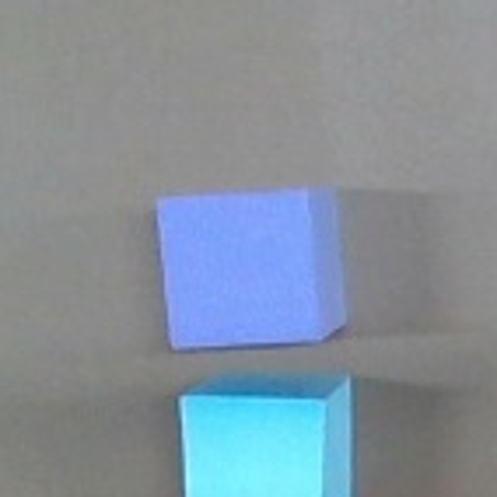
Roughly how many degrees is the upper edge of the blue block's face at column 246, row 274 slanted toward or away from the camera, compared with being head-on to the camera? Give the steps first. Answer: Normal (right, down, forward): x=-0.27, y=0.07, z=-0.96
Result: Toward by 5 degrees.
